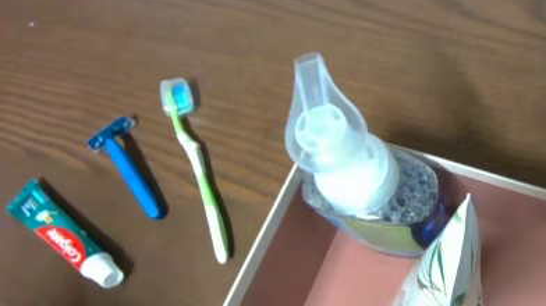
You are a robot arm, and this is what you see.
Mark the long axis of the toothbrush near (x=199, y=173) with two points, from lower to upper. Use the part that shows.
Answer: (x=229, y=261) and (x=167, y=79)
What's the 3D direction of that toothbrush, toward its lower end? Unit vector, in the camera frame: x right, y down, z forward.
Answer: x=0.30, y=0.77, z=-0.56
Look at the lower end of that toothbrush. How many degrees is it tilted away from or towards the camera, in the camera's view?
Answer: 36 degrees towards the camera
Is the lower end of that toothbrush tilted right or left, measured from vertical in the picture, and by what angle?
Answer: 19 degrees right
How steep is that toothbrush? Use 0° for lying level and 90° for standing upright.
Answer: 1 degree
